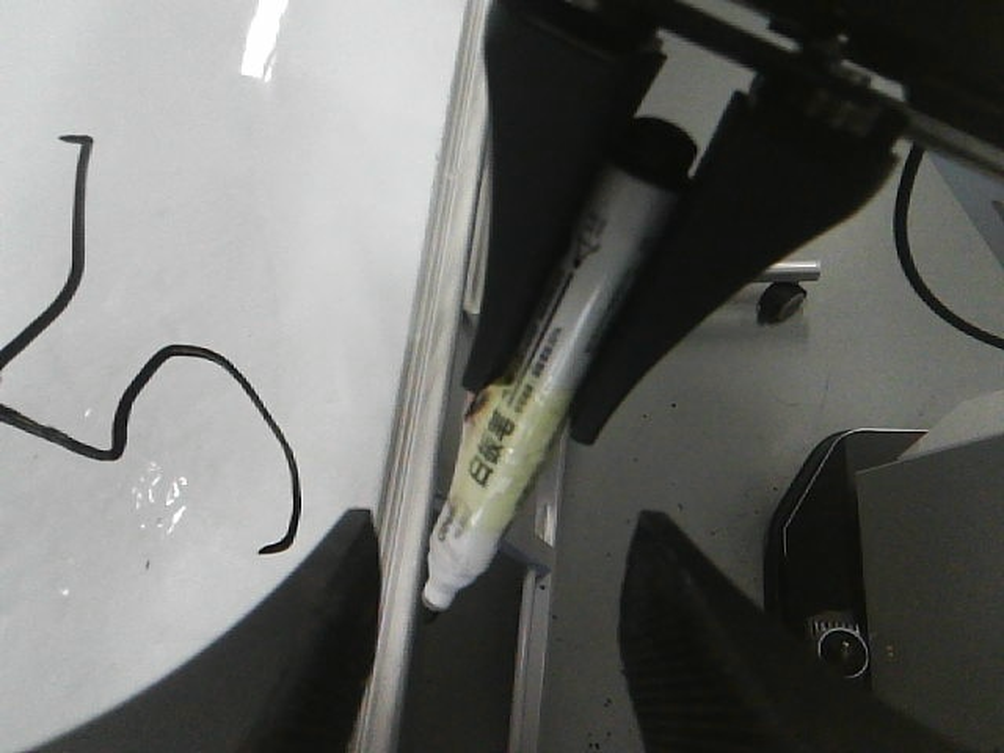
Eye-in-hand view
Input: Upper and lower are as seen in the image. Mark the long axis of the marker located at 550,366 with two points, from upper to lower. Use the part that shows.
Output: 668,123 and 432,609
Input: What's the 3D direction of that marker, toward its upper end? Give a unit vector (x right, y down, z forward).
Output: [0.33, -0.75, -0.58]
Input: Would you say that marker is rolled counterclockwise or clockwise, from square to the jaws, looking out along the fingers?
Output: Clockwise.
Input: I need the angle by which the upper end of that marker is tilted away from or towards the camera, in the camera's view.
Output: 38 degrees towards the camera.
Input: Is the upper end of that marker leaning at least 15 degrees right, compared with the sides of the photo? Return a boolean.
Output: True
